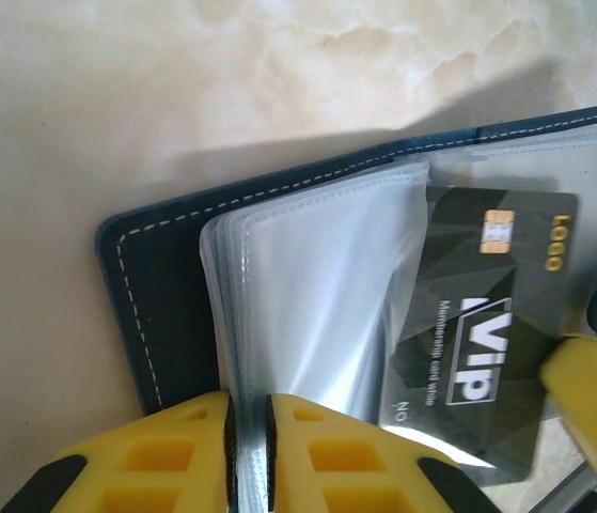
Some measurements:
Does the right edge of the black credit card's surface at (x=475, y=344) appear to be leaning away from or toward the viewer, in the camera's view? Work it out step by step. Normal (right, down, forward): [0.31, 0.20, -0.93]
Result: away
